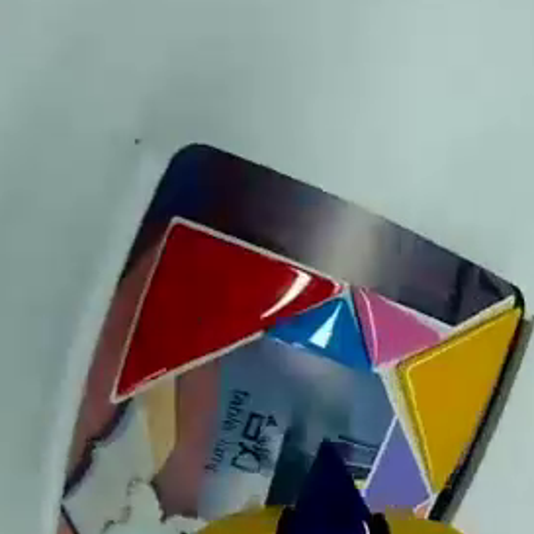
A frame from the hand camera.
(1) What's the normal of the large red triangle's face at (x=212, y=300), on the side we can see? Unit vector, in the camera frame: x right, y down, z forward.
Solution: [0.11, -0.05, -0.99]
